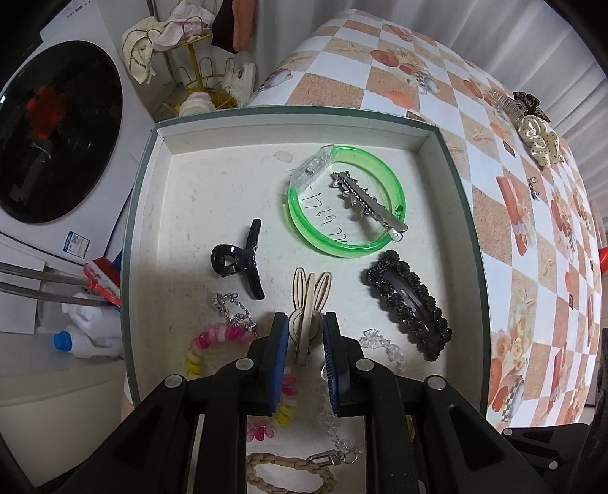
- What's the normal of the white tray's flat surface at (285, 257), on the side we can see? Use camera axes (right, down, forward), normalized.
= (0.09, -0.27, -0.96)
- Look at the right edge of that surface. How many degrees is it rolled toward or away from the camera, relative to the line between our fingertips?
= away by 5 degrees
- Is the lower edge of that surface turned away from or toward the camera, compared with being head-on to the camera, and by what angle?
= toward by 13 degrees
